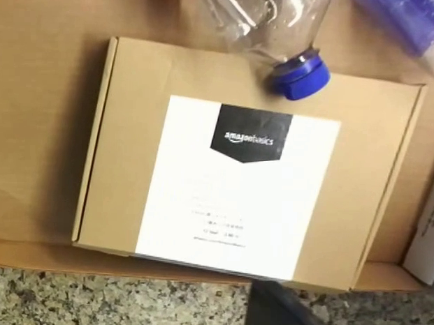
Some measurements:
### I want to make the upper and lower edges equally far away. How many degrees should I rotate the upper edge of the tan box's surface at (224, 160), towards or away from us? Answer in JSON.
{"turn": "away", "degrees": 11}

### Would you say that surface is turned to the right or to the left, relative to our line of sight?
Right.

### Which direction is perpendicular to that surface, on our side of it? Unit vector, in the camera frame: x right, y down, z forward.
[0.23, 0.19, -0.95]

